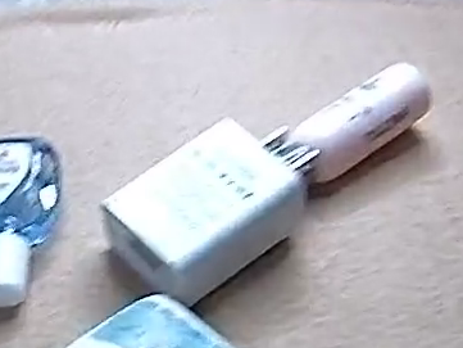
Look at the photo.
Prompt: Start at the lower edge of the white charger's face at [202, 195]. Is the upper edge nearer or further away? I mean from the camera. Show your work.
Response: Normal (right, down, forward): (-0.01, -0.66, -0.75)
Result: further away

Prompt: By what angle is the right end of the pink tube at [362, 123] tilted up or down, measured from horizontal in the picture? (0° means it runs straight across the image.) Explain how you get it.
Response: Ends: right [426, 76]; left [297, 170]
Result: up by 36 deg

